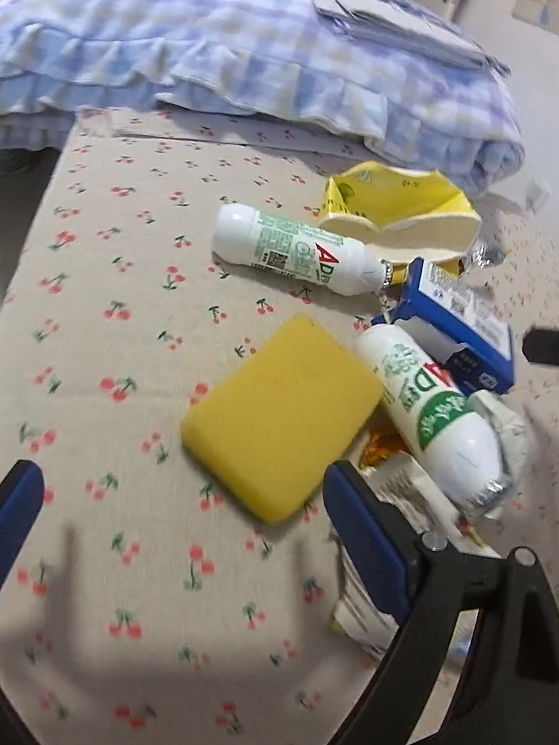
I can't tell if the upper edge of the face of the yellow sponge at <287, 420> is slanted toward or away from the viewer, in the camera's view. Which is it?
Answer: Away.
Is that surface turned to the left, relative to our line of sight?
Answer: No.
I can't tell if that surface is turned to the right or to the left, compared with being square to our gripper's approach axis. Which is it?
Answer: Right.
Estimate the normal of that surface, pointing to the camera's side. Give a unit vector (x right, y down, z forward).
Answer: [0.34, -0.43, -0.83]
